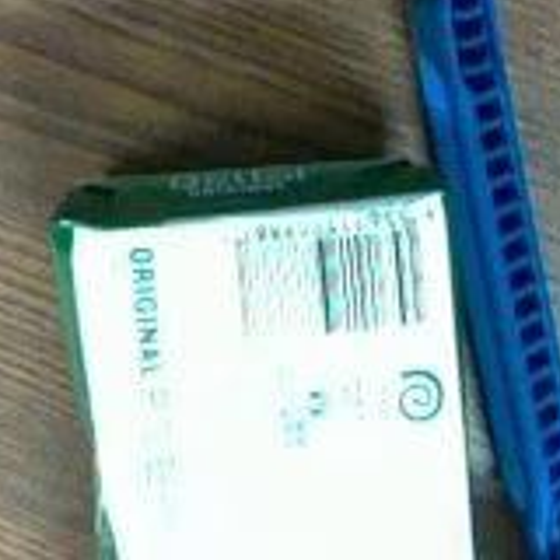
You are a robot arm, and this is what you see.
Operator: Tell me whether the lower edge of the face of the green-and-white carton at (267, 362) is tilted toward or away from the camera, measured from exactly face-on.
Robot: Away from the camera
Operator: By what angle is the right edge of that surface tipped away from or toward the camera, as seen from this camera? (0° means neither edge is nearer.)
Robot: 6° away from the camera
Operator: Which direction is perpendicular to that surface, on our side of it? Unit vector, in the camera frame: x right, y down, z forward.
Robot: [0.12, 0.29, -0.95]
